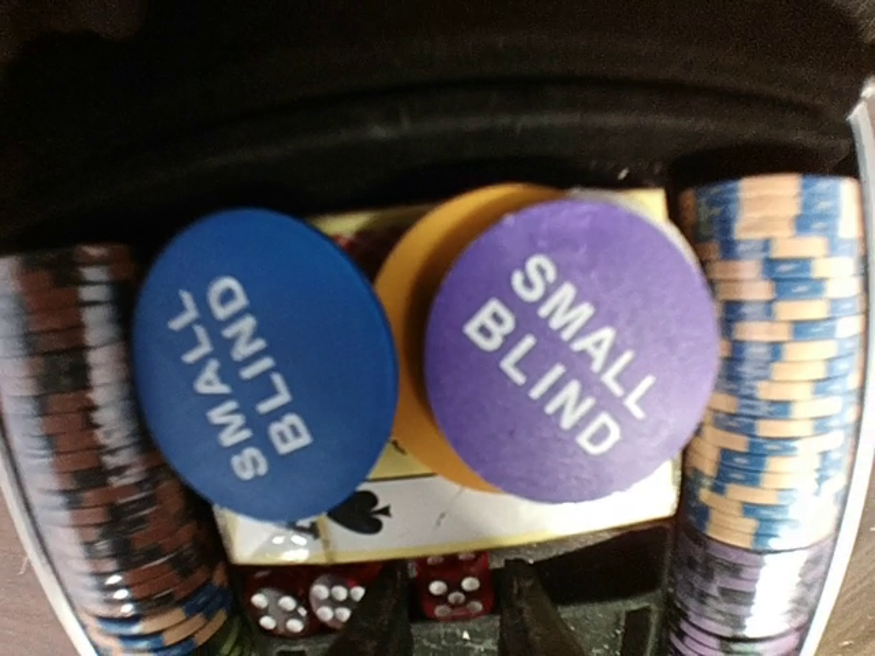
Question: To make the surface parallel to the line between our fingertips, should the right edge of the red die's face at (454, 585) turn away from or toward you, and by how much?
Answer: turn it 2 deg toward me

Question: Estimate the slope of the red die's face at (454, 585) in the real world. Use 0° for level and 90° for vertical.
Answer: 5 deg

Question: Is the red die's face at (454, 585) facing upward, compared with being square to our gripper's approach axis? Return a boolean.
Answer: true

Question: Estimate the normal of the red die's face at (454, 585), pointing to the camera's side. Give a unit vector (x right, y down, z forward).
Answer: [0.00, 0.04, -1.00]

